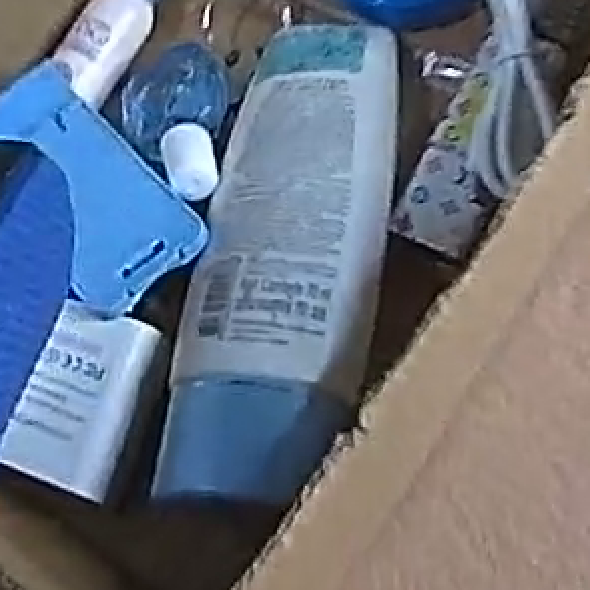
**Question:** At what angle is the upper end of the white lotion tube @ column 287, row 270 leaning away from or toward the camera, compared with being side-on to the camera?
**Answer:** 30° away from the camera.

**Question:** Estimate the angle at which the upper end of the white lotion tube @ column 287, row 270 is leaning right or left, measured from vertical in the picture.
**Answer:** 13° right.

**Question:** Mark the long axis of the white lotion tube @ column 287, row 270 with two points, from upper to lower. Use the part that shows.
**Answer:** column 344, row 19 and column 232, row 520

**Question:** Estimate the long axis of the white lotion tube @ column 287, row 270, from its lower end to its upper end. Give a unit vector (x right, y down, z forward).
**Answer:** [0.19, -0.87, 0.46]

